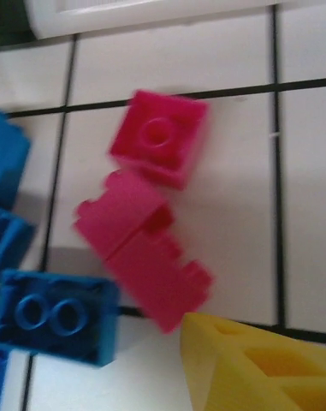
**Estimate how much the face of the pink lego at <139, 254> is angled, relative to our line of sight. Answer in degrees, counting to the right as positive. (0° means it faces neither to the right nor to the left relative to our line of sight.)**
-12

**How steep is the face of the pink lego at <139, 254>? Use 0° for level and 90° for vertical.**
0°

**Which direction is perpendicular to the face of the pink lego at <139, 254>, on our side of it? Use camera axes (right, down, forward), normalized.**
(-0.14, -0.27, -0.95)

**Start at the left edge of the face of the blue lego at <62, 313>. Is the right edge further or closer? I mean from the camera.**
closer

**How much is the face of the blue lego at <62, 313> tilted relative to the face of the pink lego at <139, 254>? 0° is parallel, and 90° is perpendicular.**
1°

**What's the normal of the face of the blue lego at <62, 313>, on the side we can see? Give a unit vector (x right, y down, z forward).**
(-0.14, -0.28, -0.95)

